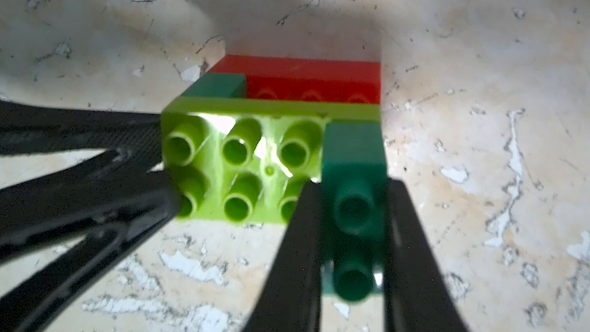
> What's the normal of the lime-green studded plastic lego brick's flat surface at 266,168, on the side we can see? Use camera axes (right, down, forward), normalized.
x=-0.16, y=0.49, z=-0.86
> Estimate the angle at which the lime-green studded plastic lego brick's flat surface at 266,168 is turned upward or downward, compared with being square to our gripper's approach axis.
up by 21 degrees
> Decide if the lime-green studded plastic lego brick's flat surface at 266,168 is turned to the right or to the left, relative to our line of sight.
left
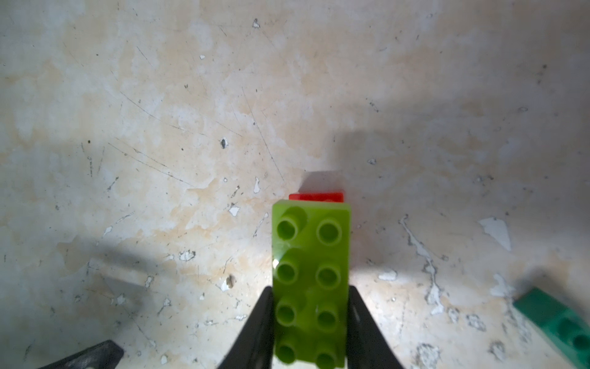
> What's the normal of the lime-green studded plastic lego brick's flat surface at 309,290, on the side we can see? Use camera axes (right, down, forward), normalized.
x=-0.21, y=0.06, z=-0.98
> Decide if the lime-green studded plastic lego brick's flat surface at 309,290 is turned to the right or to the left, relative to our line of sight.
left
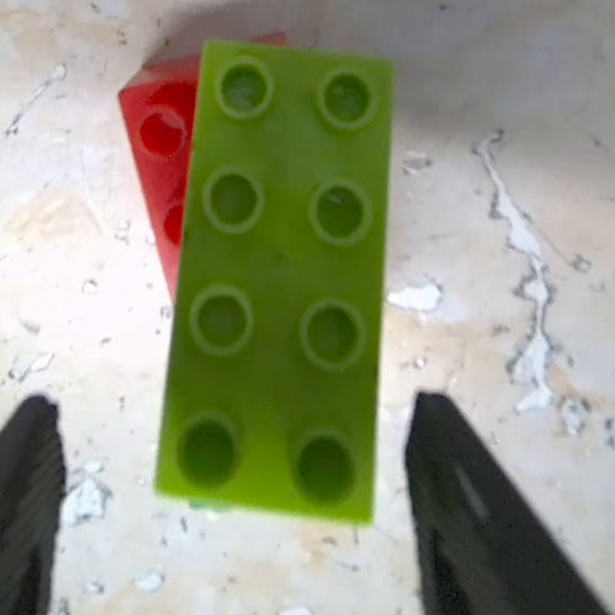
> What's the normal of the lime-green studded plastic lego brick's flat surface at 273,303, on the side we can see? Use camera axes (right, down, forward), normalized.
x=0.09, y=0.15, z=-0.98
